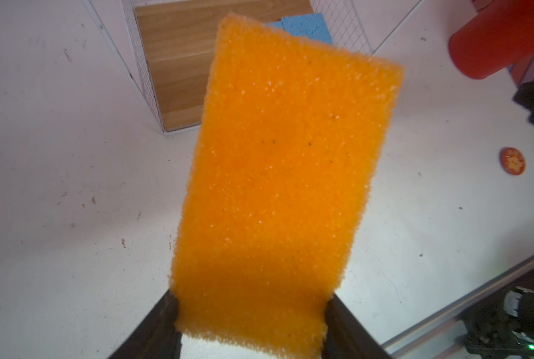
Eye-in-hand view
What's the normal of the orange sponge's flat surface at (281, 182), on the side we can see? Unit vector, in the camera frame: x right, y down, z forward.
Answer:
x=0.08, y=0.09, z=-0.99
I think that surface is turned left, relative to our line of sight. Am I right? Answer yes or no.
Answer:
No
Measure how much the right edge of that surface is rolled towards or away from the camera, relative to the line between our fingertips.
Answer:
1 deg towards
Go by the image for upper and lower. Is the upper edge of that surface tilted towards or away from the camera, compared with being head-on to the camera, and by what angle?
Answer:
6 deg towards
